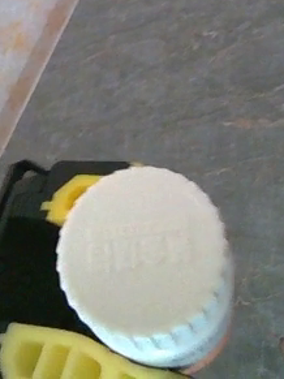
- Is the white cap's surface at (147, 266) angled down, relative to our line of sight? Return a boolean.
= False
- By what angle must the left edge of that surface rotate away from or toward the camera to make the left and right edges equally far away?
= Turn it 7° toward the camera.
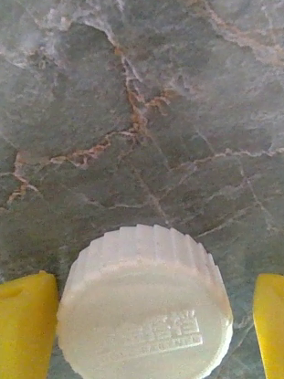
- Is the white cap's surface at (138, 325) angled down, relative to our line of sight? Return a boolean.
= True
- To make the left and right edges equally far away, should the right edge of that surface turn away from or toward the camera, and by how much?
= Turn it 1° away from the camera.
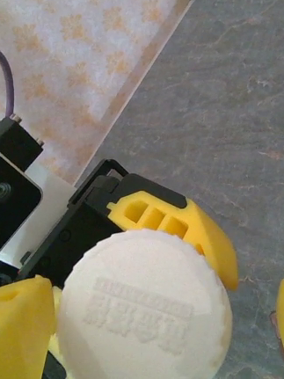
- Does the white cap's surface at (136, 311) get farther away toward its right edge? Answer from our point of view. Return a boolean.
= False
